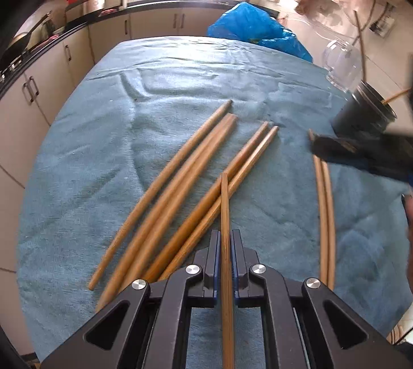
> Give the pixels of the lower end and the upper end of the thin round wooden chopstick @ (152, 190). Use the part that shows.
(90, 289) and (232, 101)
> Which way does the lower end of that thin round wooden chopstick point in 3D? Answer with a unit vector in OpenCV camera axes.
[-0.50, 0.74, -0.45]
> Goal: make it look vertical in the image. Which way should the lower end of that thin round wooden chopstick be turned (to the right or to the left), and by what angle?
turn it 37° right
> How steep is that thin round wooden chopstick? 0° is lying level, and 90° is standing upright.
0°
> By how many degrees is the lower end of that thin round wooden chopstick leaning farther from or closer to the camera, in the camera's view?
24° closer
